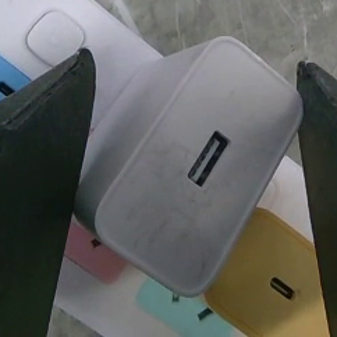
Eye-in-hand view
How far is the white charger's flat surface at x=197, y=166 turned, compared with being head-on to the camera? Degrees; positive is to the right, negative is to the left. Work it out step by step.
Normal (right, down, forward): x=0.26, y=0.07, z=-0.96
Result: 18
